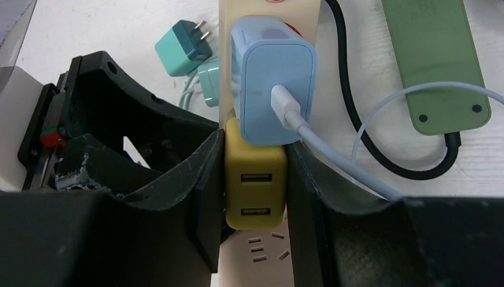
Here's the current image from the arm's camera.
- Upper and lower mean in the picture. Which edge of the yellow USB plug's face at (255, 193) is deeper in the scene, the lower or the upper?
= lower
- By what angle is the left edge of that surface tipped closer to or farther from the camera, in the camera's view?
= 0°
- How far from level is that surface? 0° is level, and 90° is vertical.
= 29°
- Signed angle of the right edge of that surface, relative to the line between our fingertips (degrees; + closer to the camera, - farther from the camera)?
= 0
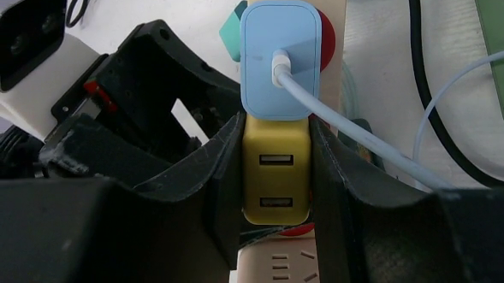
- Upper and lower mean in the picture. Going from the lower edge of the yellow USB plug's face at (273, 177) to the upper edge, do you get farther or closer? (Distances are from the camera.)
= closer
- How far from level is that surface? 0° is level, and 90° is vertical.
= 38°
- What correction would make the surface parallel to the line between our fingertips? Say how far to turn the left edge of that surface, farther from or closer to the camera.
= turn it 2° closer to the camera
